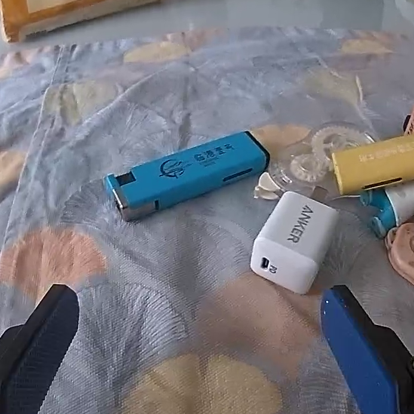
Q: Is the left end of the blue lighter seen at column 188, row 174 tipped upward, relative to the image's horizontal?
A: No
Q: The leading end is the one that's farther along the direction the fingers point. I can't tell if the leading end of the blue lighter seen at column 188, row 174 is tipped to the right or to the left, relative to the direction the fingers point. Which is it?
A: To the right
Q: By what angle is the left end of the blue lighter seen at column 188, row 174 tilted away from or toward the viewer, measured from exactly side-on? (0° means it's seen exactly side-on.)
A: 20 degrees toward the viewer
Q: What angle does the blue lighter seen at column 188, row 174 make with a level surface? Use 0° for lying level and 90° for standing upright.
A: 1 degree
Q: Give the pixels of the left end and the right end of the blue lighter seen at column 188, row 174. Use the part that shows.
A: column 111, row 204 and column 265, row 145
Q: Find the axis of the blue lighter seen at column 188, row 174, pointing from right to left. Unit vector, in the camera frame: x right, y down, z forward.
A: (-0.87, 0.37, -0.33)
